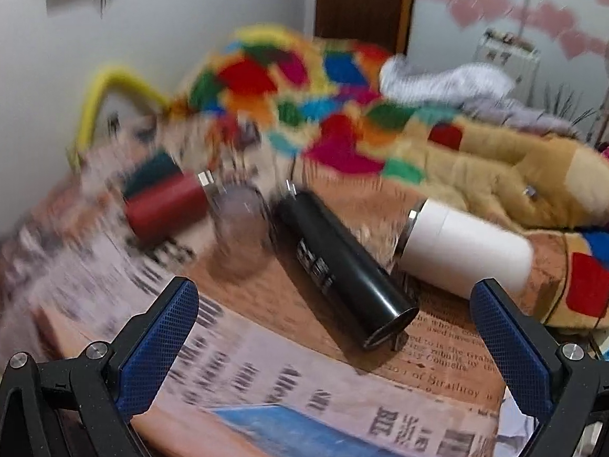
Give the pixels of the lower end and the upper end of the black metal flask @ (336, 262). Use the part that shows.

(395, 336) and (279, 187)

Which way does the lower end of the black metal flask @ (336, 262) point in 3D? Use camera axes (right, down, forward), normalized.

(0.49, 0.65, -0.58)

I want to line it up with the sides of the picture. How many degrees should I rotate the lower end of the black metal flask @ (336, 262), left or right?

turn it left by 38 degrees

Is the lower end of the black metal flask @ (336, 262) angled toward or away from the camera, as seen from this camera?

toward

